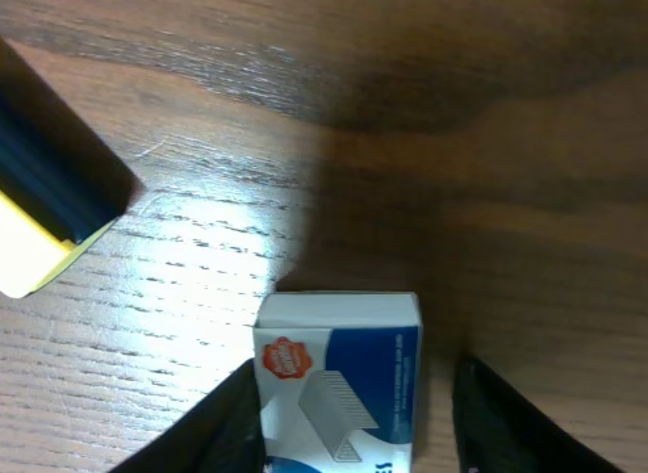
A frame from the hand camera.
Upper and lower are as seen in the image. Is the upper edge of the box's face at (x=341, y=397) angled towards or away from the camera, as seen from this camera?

towards

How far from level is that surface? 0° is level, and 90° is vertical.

3°

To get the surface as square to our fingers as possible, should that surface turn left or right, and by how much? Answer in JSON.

{"turn": "right", "degrees": 1}

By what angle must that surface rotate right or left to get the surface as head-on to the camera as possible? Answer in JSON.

{"turn": "right", "degrees": 4}

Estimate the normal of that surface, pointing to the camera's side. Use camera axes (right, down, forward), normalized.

[-0.09, 0.32, -0.94]

